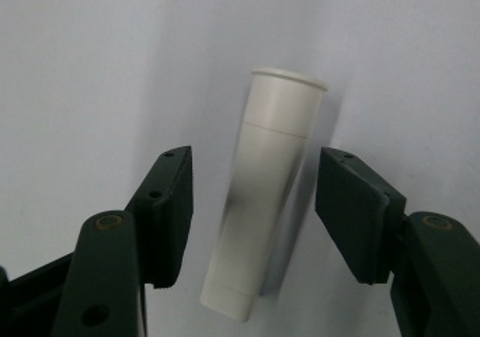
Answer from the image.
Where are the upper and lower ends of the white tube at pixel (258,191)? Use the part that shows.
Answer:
(289,71) and (226,316)
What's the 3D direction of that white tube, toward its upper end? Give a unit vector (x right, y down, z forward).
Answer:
[0.23, -0.95, -0.19]
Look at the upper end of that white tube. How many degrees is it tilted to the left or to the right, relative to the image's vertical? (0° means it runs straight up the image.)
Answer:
To the right by 14 degrees
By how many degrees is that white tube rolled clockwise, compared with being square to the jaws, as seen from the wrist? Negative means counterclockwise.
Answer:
13
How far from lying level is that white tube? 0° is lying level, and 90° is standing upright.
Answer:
1 degree
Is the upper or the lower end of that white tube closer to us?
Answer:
The upper end
